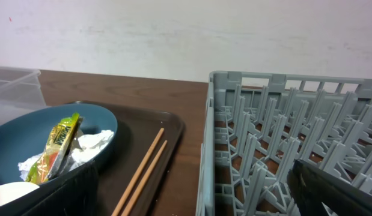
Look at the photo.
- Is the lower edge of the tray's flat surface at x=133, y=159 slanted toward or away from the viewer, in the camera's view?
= Toward
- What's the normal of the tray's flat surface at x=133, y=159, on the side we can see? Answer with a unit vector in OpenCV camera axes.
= [-0.01, -0.86, -0.51]
